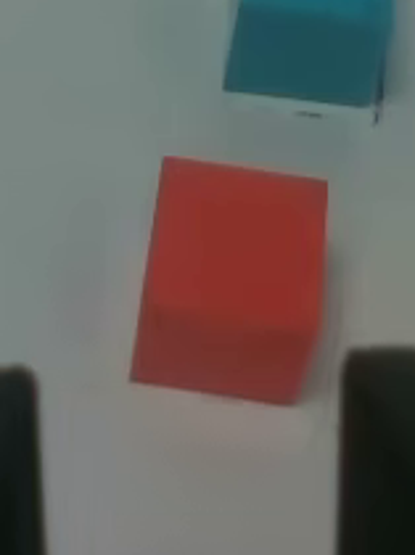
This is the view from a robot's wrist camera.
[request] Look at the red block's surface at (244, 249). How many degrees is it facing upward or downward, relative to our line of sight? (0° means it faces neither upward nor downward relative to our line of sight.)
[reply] up by 27 degrees
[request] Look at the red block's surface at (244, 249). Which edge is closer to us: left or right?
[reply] left
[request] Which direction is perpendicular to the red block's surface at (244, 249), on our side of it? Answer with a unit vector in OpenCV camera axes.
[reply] x=0.12, y=-0.43, z=-0.90
